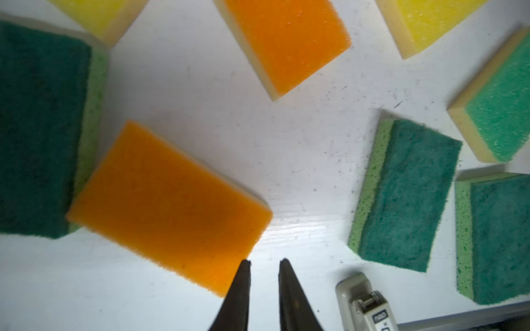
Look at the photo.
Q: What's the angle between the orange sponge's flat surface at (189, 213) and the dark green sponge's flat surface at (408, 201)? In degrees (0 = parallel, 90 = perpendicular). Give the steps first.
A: Normal (right, down, forward): [0.20, 0.06, -0.98]
Other normal: [0.17, 0.08, -0.98]
Result: 2 degrees
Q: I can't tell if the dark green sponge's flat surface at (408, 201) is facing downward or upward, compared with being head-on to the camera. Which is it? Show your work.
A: Normal (right, down, forward): [0.17, 0.08, -0.98]
Result: Down
